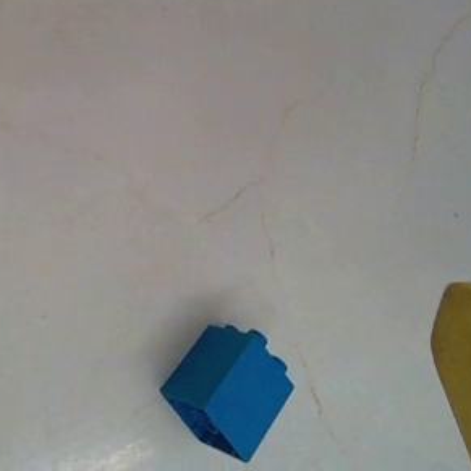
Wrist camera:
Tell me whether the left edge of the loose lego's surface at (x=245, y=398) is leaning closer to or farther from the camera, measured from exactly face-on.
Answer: Closer to the camera.
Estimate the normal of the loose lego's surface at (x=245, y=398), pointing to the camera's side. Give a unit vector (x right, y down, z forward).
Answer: (0.65, -0.02, -0.76)
